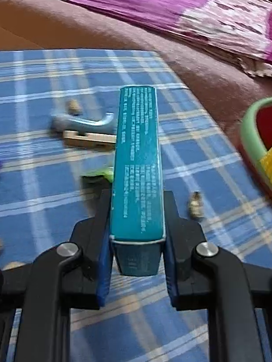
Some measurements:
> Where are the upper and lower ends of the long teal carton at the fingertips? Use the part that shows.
<138, 85> and <138, 276>
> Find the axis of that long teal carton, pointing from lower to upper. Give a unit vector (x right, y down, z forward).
(0.01, -0.84, 0.54)
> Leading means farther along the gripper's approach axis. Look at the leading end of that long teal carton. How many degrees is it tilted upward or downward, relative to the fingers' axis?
31 deg up
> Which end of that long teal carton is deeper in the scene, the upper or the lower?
upper
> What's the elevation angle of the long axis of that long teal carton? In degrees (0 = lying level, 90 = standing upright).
5 deg
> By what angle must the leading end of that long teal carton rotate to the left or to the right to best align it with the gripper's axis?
0 deg
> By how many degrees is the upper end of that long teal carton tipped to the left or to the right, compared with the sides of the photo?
0 deg
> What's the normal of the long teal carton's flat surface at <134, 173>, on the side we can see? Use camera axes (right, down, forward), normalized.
(-0.06, -0.55, -0.83)
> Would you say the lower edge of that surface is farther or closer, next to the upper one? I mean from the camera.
closer
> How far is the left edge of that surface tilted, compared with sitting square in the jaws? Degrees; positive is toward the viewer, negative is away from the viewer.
-3
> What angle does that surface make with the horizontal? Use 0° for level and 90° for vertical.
16 deg
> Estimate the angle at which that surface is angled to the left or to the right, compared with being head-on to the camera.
5 deg left
